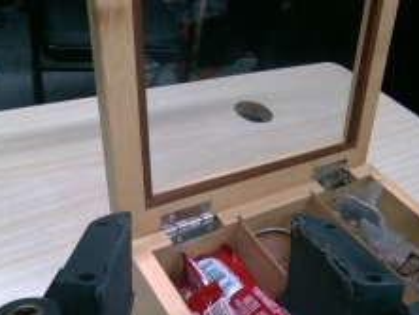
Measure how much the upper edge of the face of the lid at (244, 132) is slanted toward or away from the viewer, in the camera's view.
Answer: toward the viewer by 12°
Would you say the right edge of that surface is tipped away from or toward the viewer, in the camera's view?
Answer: away from the viewer
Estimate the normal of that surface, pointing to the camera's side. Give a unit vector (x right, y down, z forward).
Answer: (0.61, 0.19, -0.77)
